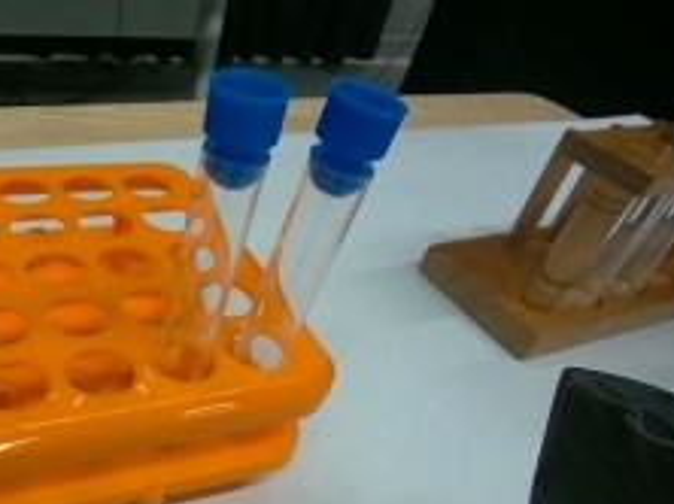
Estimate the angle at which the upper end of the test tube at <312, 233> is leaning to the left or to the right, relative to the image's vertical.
to the right by 24°
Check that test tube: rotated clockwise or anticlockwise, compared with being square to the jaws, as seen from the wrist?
clockwise
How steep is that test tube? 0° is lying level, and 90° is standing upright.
85°
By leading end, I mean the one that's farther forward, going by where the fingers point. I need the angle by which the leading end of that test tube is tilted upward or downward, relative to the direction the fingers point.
downward by 60°
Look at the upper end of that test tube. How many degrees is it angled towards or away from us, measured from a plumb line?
towards us by 3°
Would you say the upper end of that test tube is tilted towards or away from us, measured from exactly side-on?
towards us
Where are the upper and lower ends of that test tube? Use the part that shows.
<378, 87> and <252, 364>
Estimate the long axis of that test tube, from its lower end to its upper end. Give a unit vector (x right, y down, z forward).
(0.36, -0.76, -0.53)
